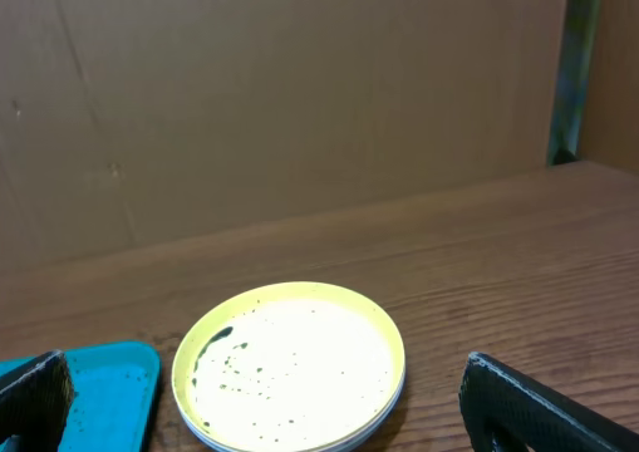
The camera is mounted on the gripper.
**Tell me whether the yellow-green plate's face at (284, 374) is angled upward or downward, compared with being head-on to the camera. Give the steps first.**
Normal (right, down, forward): [-0.10, -0.89, -0.45]
Result: upward

